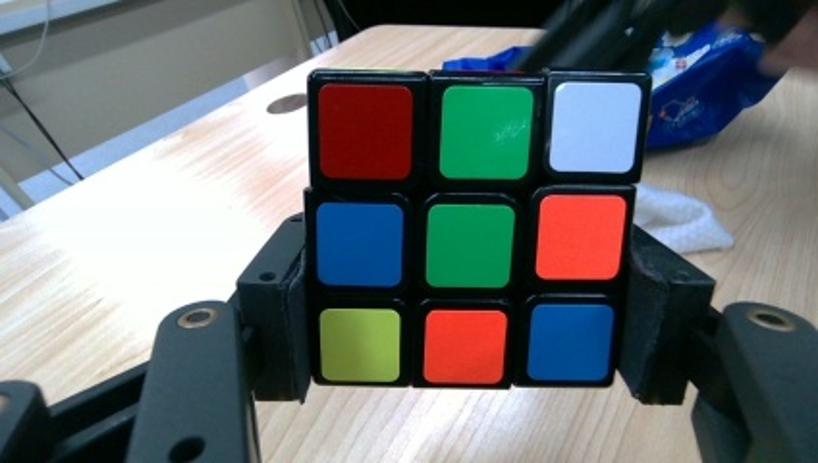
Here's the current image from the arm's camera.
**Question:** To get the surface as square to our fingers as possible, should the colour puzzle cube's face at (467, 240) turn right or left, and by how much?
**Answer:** Turn it right by 1 deg.

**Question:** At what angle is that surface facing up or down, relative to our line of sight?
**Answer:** Down by 13 deg.

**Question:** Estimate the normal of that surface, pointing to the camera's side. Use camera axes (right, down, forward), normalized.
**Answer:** [-0.02, 0.20, -0.98]

